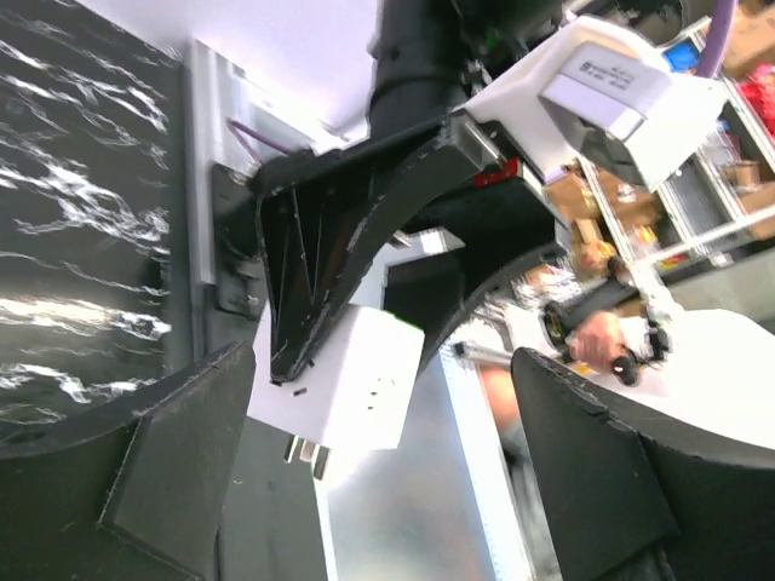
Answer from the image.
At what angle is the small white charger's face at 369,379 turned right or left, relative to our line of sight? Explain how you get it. Normal (right, down, forward): x=0.79, y=0.11, z=-0.61
Result: 52° right.
